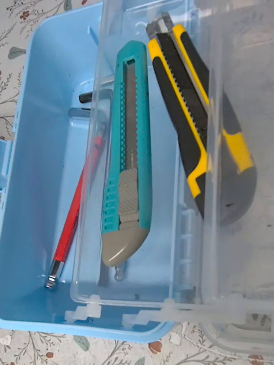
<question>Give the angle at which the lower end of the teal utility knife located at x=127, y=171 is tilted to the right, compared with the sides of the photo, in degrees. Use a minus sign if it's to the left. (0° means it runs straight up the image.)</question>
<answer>-4</answer>
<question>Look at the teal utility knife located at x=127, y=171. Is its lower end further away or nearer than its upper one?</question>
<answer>nearer</answer>
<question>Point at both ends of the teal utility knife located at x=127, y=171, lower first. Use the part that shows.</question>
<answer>x=120, y=278 and x=136, y=41</answer>
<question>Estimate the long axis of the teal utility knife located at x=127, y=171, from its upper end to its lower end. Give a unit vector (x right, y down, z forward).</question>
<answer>[-0.06, 0.88, -0.47]</answer>
